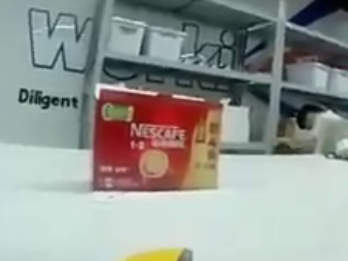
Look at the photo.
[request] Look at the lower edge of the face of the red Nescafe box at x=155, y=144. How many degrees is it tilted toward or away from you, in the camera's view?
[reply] 8° away from me
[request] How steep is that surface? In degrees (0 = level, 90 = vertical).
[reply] 89°
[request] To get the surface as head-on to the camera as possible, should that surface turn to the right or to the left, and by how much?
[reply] turn it 18° to the left
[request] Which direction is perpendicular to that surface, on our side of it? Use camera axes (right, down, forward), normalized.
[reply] (0.35, 0.09, -0.93)
